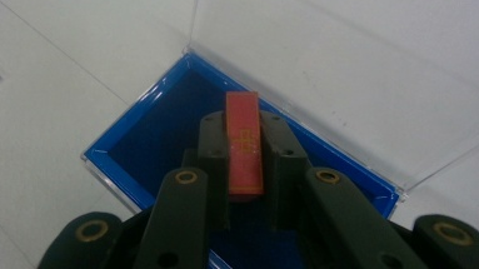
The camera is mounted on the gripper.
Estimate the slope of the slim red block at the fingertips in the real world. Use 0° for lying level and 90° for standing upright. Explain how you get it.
Ends: upper (241, 91); lower (246, 200)
Axis, lower to upper (right, down, forward): [-0.04, -0.94, 0.34]
Up: [0.05, -0.35, -0.94]
Result: 1°
